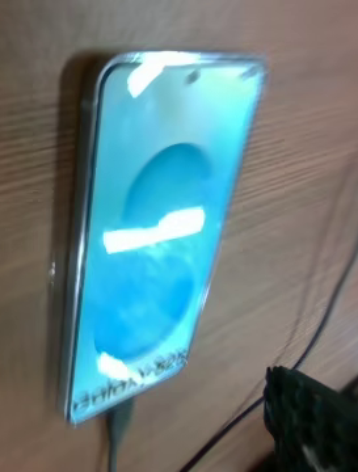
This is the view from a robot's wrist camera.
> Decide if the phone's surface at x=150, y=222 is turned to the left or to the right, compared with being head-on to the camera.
Right.
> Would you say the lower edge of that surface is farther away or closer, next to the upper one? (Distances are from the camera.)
Farther away.
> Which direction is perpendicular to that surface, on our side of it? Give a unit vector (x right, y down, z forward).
x=0.68, y=0.44, z=-0.58
